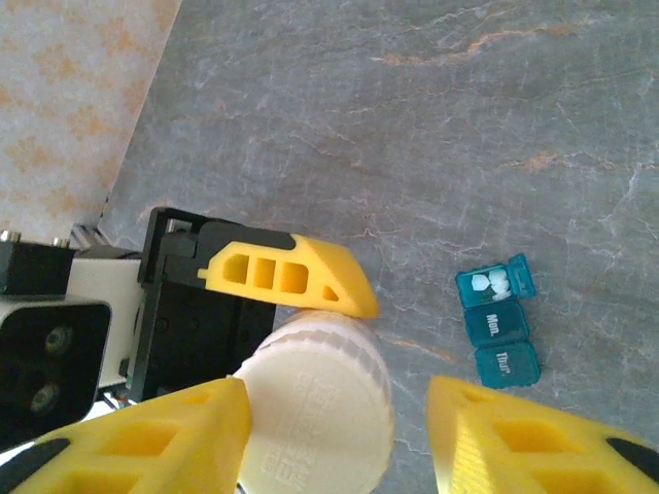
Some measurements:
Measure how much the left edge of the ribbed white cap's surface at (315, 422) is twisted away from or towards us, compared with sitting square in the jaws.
away by 3 deg

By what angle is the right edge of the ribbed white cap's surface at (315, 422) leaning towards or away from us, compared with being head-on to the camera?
towards by 6 deg

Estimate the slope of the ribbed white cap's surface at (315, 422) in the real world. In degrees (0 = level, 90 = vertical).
30 deg

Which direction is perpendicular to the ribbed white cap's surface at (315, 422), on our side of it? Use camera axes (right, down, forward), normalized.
x=-0.07, y=-0.05, z=-1.00

